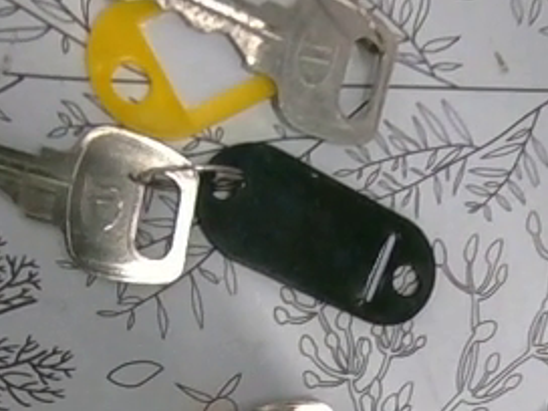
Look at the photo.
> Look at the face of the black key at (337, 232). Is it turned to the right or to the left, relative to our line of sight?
to the right
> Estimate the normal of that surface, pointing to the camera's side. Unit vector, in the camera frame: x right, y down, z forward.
x=0.27, y=-0.06, z=-0.96
